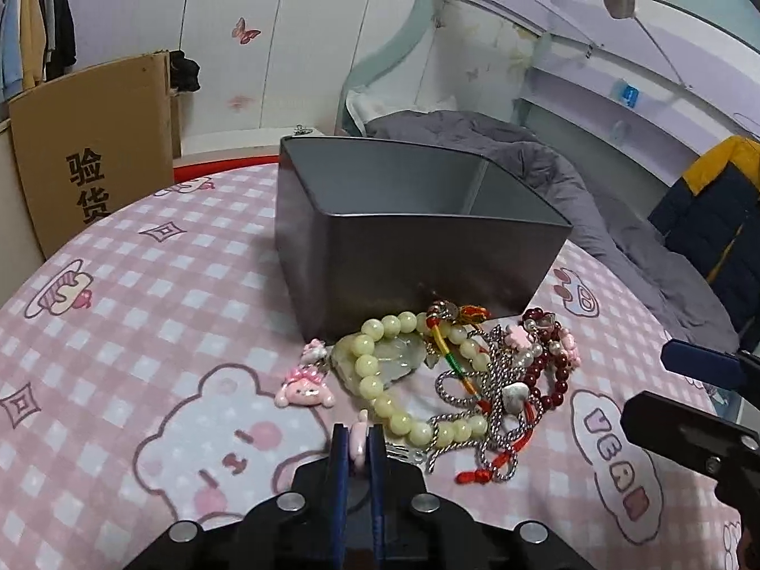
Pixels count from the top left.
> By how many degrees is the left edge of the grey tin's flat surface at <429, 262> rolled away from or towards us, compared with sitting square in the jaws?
Towards by 19 degrees.
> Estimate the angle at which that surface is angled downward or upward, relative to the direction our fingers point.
Down by 37 degrees.
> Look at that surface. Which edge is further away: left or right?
Right.
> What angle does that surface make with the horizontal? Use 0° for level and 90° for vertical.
89 degrees.
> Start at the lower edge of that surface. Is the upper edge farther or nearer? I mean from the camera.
Nearer.
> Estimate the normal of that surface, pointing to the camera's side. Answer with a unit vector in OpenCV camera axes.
x=0.37, y=0.64, z=-0.68
